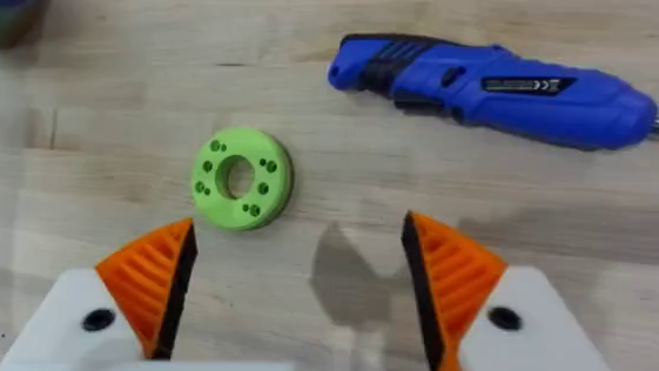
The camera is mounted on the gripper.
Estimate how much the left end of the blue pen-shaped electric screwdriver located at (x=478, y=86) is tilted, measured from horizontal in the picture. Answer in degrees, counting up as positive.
14
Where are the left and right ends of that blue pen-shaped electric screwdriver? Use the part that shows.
(x=333, y=51) and (x=658, y=129)
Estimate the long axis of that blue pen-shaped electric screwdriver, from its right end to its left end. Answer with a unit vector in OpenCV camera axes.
x=-0.89, y=-0.34, z=0.32
